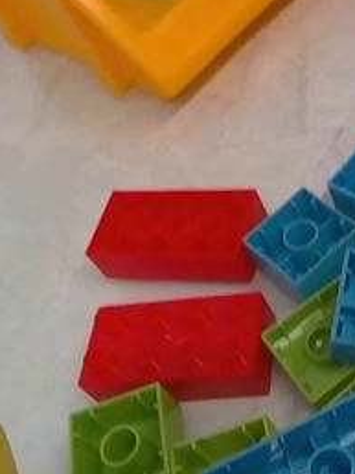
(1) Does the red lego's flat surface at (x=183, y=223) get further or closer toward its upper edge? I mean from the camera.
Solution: further
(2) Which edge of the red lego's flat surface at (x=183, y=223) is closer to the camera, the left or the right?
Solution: the right edge
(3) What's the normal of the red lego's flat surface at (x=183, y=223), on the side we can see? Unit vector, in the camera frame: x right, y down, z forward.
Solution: [-0.39, -0.50, -0.77]
